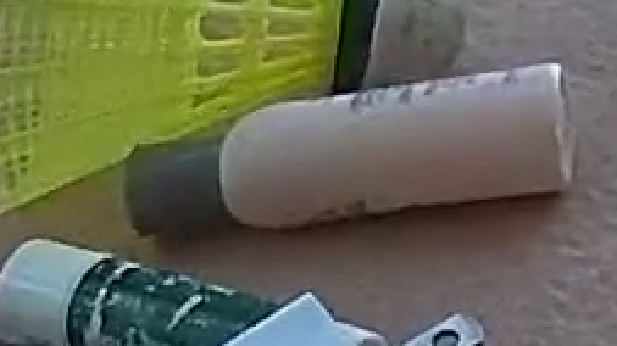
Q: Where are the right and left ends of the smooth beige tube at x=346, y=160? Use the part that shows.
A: x=571, y=126 and x=124, y=205
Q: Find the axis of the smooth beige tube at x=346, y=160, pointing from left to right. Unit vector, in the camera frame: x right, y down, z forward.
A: (0.94, -0.13, -0.32)
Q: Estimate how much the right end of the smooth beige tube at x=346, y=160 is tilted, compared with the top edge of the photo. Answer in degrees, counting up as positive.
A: 10
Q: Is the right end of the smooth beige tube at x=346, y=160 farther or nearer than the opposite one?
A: nearer
